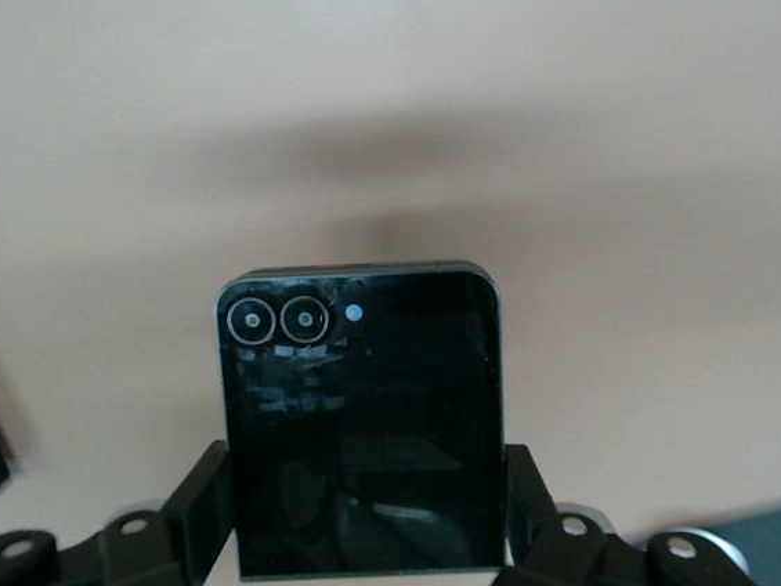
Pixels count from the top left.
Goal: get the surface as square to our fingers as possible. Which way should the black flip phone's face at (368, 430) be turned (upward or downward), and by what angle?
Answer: turn it up by 3°
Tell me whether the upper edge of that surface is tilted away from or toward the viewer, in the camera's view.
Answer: toward
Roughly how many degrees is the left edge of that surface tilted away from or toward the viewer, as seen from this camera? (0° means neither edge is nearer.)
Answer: away by 4°
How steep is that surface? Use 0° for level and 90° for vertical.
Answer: 14°
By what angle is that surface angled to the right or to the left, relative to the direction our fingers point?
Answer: 0°
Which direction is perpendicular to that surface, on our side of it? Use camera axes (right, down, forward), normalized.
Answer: x=-0.03, y=0.20, z=-0.98
